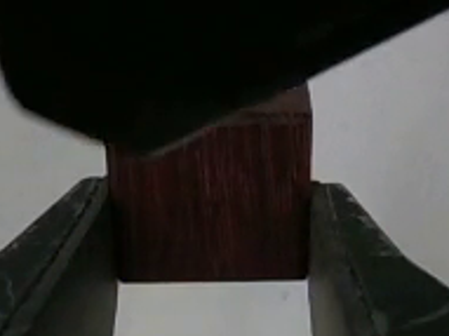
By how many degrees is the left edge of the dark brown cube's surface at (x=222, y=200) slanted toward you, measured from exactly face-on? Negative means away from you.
0
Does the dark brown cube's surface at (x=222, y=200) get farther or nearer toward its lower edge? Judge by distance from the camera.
Farther
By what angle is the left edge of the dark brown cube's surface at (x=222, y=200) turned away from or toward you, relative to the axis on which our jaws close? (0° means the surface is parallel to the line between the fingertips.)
Toward me by 1 deg
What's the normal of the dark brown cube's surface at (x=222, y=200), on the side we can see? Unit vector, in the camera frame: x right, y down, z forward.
(0.00, 0.43, -0.90)
